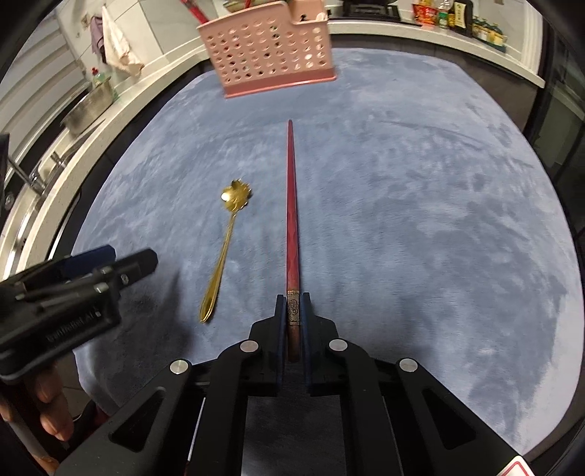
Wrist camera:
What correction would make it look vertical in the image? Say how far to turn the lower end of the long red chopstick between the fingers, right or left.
Turn it 1 deg left.

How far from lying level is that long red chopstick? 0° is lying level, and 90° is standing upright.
6 deg.

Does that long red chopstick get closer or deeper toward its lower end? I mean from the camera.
Closer.

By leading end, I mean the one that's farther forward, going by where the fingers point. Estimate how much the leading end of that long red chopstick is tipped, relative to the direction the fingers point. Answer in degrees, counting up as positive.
42

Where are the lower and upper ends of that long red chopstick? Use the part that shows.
[293, 361] and [290, 119]

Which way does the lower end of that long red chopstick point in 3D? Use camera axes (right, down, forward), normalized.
(0.01, 0.82, -0.58)

